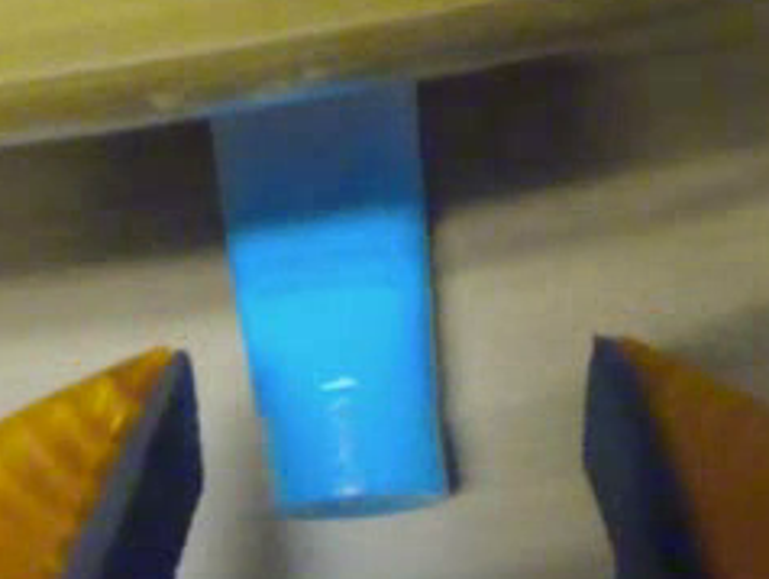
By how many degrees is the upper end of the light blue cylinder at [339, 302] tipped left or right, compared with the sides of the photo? 7° left
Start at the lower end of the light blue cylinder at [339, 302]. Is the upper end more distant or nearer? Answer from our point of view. more distant
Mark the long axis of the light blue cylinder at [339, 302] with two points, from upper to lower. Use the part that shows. [316, 86] and [366, 516]
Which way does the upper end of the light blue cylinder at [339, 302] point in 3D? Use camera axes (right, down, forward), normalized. x=-0.11, y=-0.96, z=0.24
